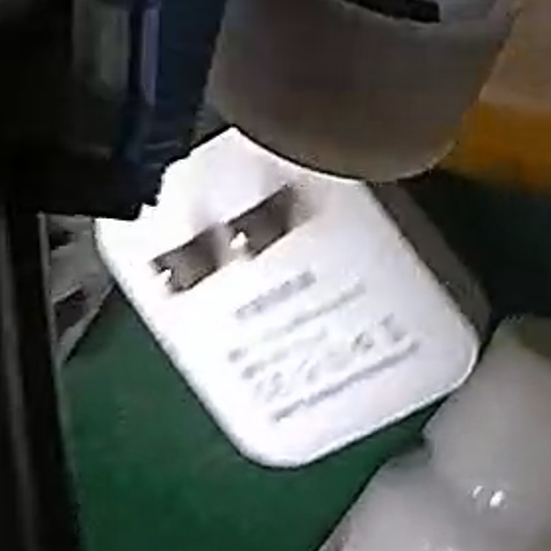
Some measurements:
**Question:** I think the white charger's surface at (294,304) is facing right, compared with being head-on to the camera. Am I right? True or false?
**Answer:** false

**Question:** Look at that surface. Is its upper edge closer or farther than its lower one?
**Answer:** closer

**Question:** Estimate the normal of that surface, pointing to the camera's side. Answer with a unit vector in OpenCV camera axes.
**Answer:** x=-0.28, y=0.28, z=-0.92

